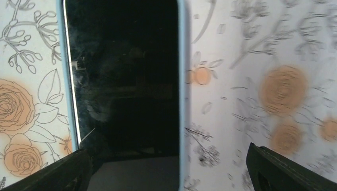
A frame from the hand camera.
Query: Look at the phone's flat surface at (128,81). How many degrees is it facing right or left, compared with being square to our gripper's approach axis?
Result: right by 6°
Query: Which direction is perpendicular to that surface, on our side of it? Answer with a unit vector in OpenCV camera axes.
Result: (0.06, 0.17, -0.98)
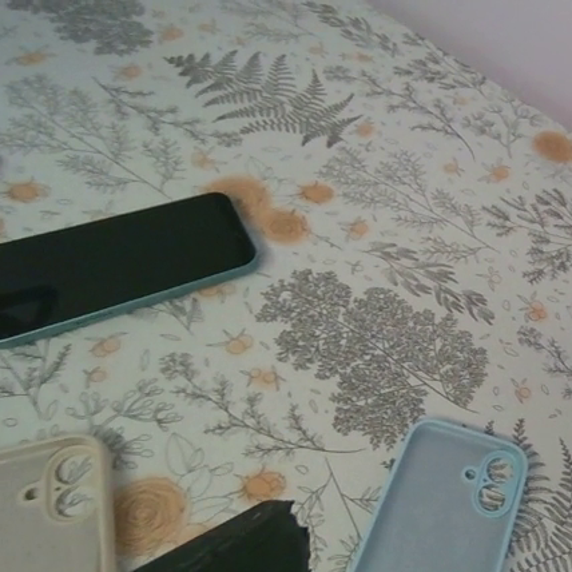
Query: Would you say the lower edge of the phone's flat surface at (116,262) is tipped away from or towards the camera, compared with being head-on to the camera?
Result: towards the camera
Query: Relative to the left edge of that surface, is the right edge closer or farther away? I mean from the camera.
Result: closer
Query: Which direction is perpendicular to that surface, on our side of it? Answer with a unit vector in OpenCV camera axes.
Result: (-0.14, -0.56, -0.82)
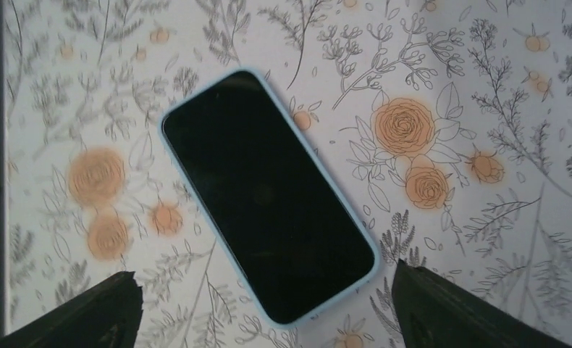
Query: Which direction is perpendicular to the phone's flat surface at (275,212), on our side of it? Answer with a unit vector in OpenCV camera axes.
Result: (0.01, -0.16, -0.99)
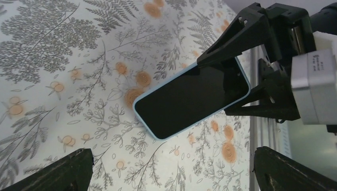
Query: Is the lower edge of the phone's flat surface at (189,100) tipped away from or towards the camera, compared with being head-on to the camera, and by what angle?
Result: away from the camera by 22°
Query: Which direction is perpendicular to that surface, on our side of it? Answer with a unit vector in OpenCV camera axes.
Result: (-0.05, 0.35, -0.93)
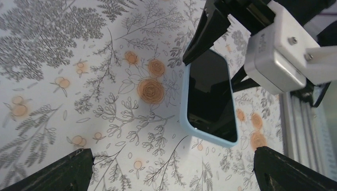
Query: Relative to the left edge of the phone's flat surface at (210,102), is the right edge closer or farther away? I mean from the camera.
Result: farther away
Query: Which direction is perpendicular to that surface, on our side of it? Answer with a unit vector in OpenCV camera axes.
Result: (0.47, -0.50, -0.73)
